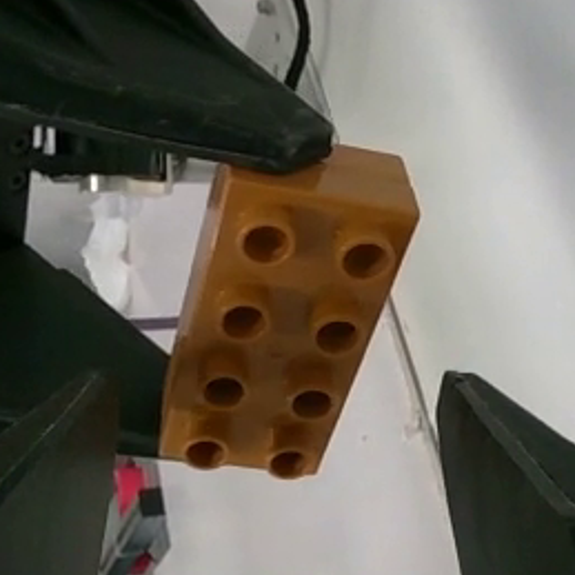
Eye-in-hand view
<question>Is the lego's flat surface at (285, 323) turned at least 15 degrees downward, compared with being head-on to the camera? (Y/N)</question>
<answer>Y</answer>
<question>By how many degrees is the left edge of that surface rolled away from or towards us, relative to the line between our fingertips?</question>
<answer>0 degrees.</answer>
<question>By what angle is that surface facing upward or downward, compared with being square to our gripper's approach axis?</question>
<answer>Upward by 17 degrees.</answer>
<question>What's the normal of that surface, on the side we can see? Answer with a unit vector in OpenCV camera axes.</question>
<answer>[0.00, 0.56, -0.83]</answer>
